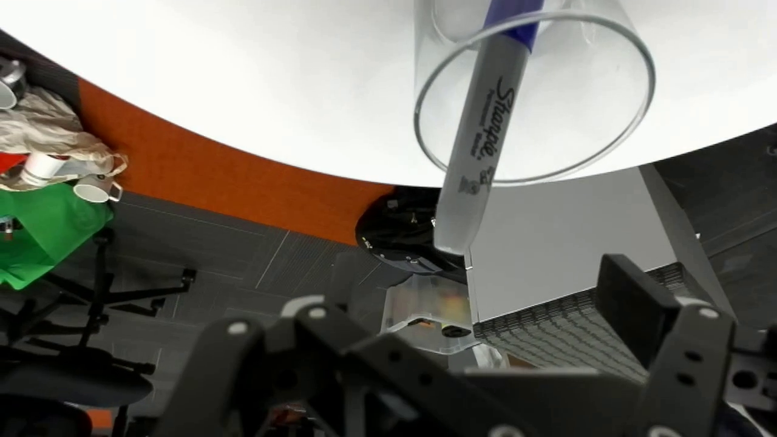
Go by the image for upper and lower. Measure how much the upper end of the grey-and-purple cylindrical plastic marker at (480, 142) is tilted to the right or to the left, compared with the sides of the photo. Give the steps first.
Ends: upper (514, 18); lower (449, 252)
Result: To the right by 15°.

